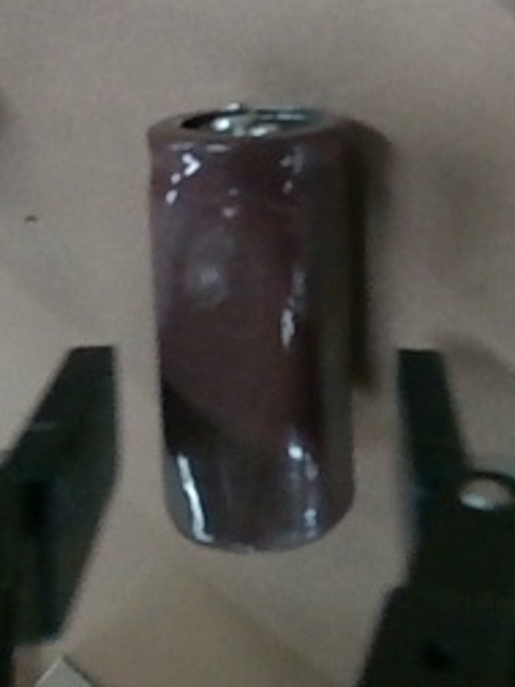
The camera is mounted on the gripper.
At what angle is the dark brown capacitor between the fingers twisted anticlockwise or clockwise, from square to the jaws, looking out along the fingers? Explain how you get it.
Ends: upper (x=240, y=107); lower (x=262, y=550)
Axis, lower to upper (right, down, forward): [-0.05, -0.94, -0.33]
Fingers: [0.05, -0.36, 0.93]
Result: Anticlockwise by 1°.
